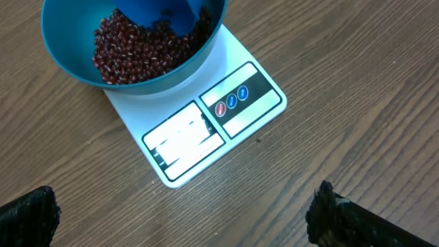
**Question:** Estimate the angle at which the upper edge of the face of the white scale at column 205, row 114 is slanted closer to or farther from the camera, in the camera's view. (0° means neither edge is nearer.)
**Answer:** Farther by 14 deg

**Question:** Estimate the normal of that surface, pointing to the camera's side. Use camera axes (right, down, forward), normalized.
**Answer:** (0.01, -0.20, -0.98)

